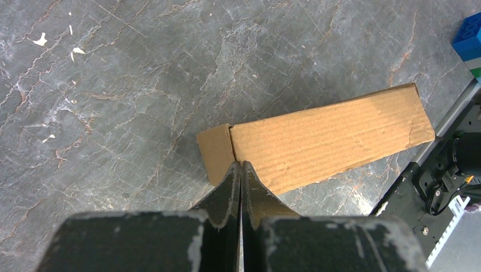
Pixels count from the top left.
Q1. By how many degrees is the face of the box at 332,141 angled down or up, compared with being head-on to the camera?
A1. 6° up

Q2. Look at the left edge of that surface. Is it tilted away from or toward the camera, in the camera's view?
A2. toward the camera

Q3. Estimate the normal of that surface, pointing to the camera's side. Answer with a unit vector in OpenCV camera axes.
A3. (0.33, -0.09, -0.94)

